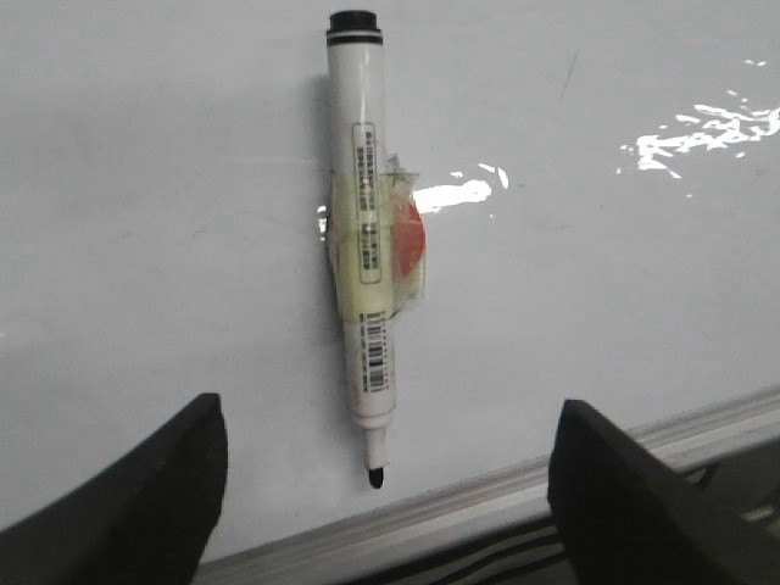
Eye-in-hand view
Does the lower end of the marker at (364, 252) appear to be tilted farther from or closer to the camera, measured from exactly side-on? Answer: farther from the camera
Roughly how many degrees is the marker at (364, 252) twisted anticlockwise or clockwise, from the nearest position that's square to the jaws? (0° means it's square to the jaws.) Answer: anticlockwise by 5°
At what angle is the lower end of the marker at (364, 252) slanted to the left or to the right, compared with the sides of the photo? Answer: to the right by 3°
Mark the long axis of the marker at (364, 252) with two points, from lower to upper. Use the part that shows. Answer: (376, 488) and (352, 11)
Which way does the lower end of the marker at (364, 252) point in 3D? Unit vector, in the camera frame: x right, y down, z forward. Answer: [0.04, 0.97, 0.25]
